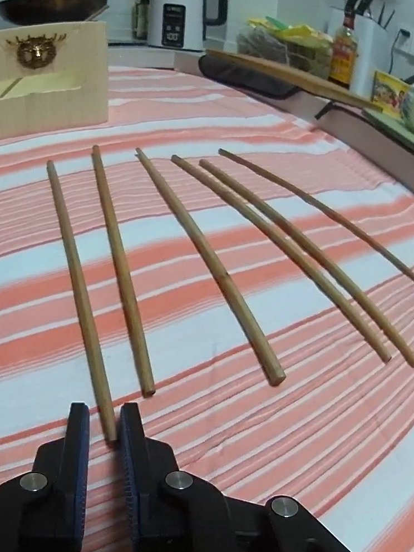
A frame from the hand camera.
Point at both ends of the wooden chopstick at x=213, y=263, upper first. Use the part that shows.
x=135, y=149 and x=279, y=383
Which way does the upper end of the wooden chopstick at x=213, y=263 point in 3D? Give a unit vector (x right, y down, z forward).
[-0.38, -0.67, 0.64]
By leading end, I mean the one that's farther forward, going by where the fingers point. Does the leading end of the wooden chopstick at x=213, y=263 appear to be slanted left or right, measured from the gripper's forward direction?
Left
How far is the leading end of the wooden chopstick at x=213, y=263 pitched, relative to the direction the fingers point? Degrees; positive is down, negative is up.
-36
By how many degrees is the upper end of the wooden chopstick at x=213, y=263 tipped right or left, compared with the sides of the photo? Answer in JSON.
{"direction": "left", "degrees": 32}
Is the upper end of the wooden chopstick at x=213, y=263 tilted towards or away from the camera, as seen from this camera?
Away
